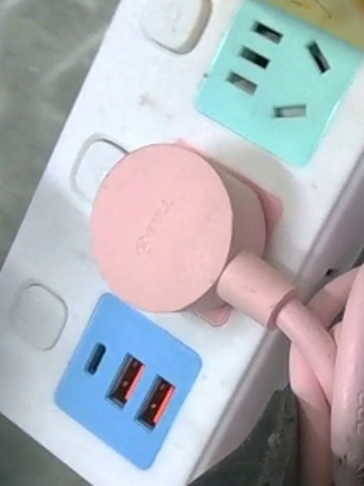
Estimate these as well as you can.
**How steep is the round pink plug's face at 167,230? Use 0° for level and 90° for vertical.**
6 degrees

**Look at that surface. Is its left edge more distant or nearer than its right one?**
More distant

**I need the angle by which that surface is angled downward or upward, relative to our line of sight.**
7 degrees up

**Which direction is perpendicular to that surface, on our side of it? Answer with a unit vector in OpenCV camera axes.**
[-0.52, -0.08, -0.85]

